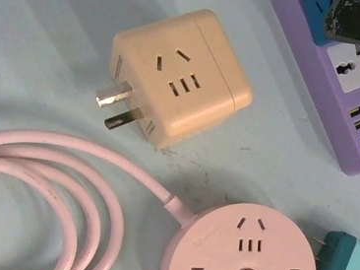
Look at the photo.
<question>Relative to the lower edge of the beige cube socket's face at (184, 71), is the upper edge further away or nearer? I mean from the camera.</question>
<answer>further away</answer>
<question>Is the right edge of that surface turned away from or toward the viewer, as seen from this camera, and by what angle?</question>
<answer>12 degrees away from the viewer</answer>
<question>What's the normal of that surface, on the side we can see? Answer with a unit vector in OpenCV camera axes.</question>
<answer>[0.18, -0.18, -0.97]</answer>
